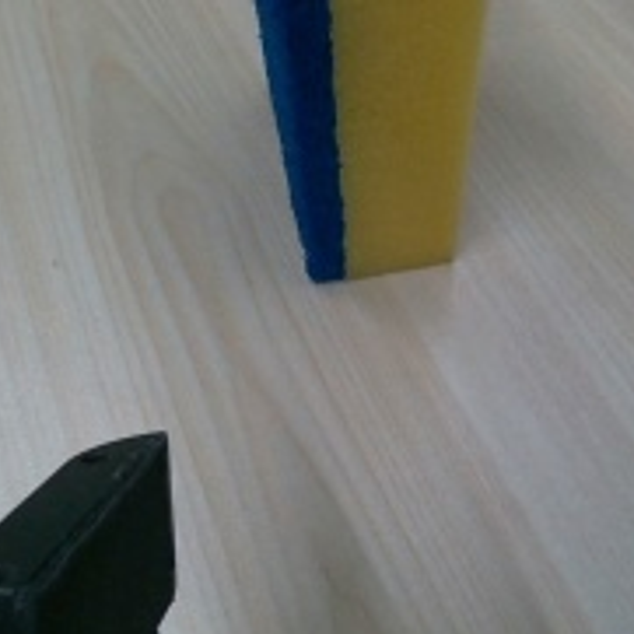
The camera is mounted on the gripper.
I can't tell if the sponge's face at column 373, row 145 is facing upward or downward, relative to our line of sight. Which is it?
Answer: Downward.
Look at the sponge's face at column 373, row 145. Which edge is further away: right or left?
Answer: The right edge.
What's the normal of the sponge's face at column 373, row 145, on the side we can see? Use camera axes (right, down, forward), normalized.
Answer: x=0.12, y=0.76, z=-0.64
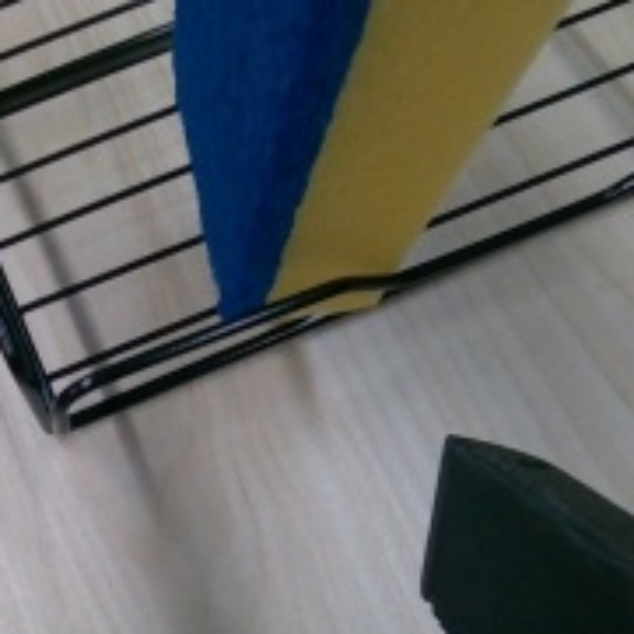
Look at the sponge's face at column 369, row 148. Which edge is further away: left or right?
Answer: The right edge.
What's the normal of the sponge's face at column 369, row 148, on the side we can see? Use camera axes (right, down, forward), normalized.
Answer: x=0.23, y=0.88, z=-0.42
